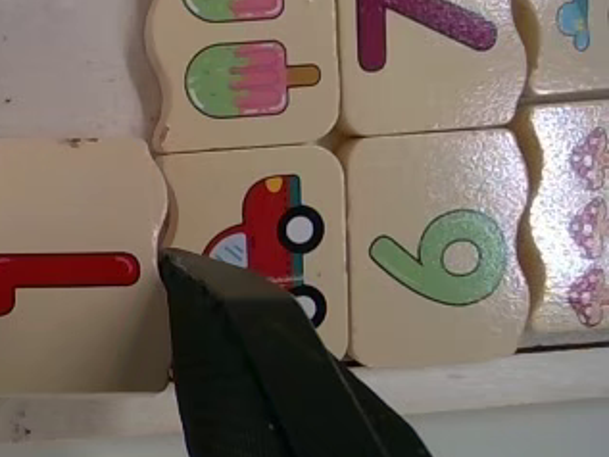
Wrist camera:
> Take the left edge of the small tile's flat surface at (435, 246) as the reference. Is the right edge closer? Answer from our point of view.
No.
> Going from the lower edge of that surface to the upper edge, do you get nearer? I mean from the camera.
Yes.
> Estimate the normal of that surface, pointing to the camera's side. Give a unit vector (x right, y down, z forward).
(0.38, 0.12, -0.92)
